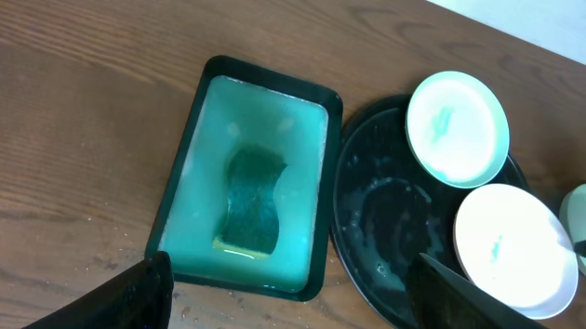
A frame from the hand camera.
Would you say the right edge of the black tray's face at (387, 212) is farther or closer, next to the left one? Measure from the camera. farther
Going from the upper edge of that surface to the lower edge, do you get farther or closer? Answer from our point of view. closer
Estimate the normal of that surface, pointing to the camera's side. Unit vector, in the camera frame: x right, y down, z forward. (0.28, -0.29, -0.91)
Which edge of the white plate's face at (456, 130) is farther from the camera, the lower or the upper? upper
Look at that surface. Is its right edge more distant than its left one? yes
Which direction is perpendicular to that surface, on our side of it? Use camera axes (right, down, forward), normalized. (0.27, -0.15, -0.95)
